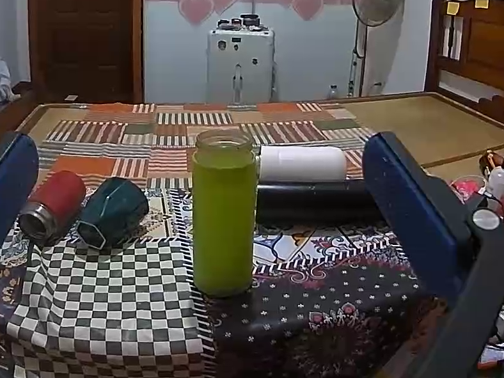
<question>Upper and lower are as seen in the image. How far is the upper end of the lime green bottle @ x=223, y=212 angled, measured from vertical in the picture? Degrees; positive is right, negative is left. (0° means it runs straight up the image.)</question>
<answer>2</answer>
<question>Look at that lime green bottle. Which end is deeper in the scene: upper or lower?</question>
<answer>Lower.</answer>
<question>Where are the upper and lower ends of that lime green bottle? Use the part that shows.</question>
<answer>x=225, y=128 and x=220, y=296</answer>
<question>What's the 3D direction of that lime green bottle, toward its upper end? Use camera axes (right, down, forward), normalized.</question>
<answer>[0.03, -0.91, -0.42]</answer>
